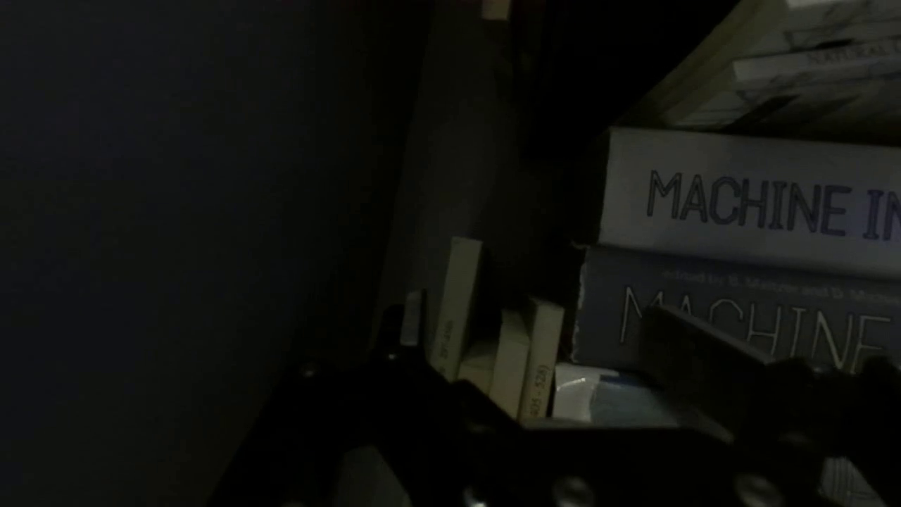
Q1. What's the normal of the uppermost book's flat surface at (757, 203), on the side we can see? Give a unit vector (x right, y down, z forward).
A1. (-0.09, -0.07, -0.99)

